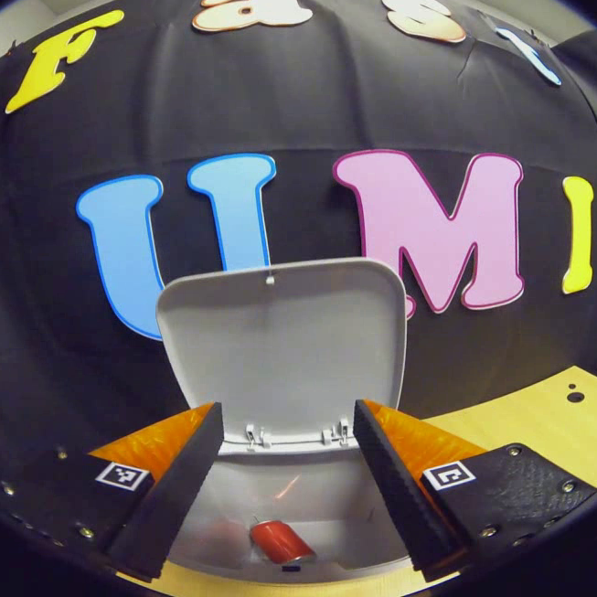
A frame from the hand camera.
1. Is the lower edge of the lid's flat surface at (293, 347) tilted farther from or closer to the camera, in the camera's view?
farther
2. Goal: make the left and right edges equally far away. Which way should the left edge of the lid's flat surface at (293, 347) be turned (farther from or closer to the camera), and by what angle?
turn it farther from the camera by 3°
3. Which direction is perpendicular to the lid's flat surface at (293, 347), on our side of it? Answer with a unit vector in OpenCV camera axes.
(0.06, 0.33, -0.94)
